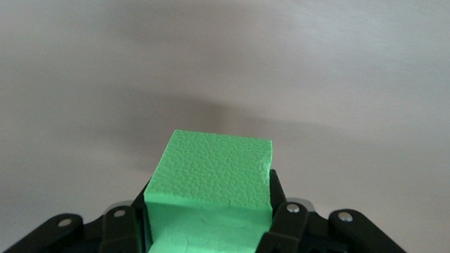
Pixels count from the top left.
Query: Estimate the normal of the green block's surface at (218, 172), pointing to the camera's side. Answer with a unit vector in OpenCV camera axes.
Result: [0.08, -0.86, -0.51]
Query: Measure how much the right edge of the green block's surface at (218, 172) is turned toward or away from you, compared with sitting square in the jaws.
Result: 6 deg away
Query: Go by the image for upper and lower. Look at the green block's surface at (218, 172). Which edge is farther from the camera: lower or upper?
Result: upper
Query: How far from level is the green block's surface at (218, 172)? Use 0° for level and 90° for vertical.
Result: 81 deg
